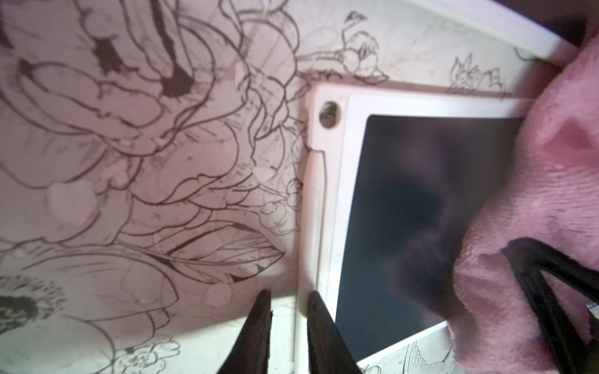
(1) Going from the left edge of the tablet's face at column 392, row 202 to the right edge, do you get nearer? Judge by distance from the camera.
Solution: no
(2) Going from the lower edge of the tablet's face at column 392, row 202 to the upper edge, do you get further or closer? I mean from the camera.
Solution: closer
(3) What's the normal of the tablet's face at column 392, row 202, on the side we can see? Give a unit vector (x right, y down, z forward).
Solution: [0.35, 0.38, -0.86]
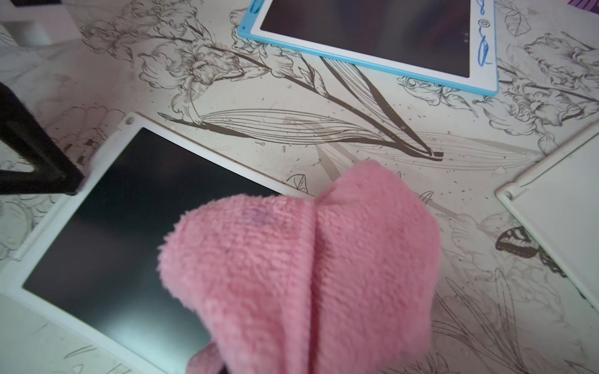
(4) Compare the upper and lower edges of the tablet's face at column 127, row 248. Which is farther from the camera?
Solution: the upper edge
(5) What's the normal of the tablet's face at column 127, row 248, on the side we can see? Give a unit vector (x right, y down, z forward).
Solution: [0.03, -0.33, -0.95]
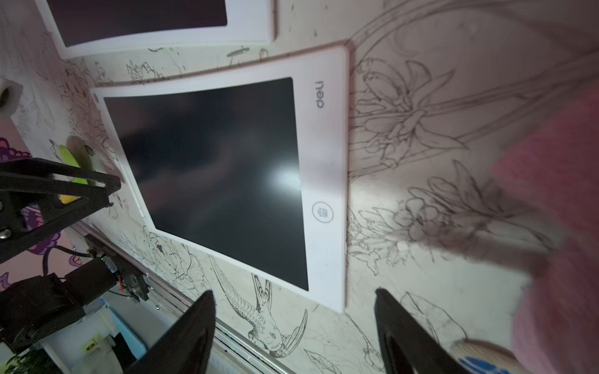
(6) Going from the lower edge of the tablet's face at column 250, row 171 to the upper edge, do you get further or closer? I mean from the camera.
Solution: closer
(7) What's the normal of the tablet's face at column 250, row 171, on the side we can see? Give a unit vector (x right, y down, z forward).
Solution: [-0.45, 0.41, -0.79]
